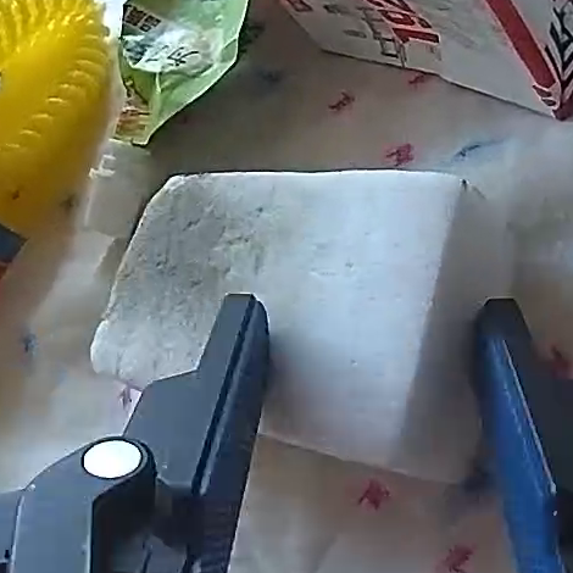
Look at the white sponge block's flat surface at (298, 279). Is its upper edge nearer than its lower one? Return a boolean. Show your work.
Normal (right, down, forward): [-0.56, -0.31, -0.77]
Result: False
